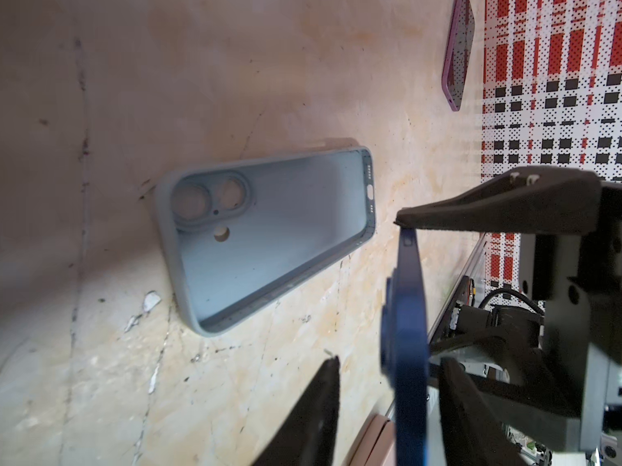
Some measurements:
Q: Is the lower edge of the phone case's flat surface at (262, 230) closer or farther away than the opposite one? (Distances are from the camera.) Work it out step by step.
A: Normal (right, down, forward): (0.70, 0.12, -0.70)
Result: farther away
